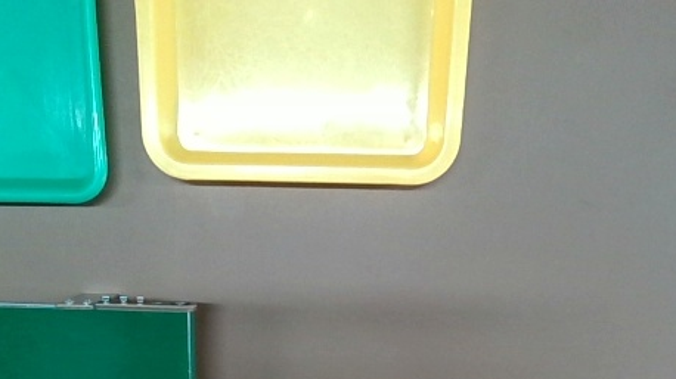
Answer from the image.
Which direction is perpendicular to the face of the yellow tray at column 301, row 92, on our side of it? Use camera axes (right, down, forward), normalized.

x=0.03, y=0.00, z=-1.00

